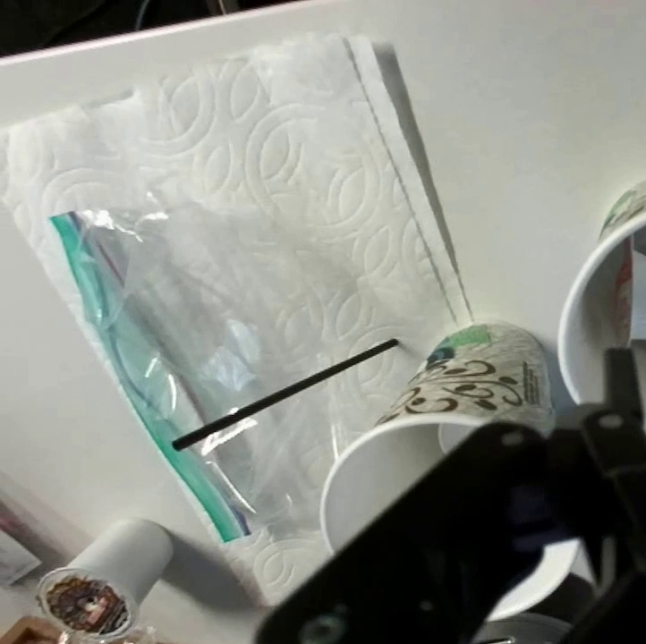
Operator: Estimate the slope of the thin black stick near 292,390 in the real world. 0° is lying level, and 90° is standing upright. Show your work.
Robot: Ends: left 172,446; right 396,340
Axis, right to left (right, down, forward): x=-0.67, y=0.27, z=-0.69
Up: x=-0.33, y=0.40, z=-0.85
Result: 67°
